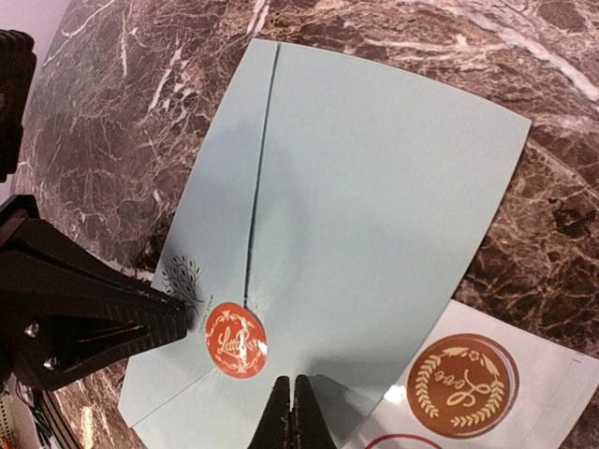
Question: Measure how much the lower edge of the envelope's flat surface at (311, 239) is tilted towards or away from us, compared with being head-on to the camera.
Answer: 2 deg towards

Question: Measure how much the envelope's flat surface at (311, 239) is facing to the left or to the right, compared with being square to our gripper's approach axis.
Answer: 33 deg left

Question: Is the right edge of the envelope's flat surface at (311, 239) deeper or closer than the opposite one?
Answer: closer

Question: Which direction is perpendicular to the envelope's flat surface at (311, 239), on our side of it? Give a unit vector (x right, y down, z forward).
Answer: [-0.47, -0.07, -0.88]

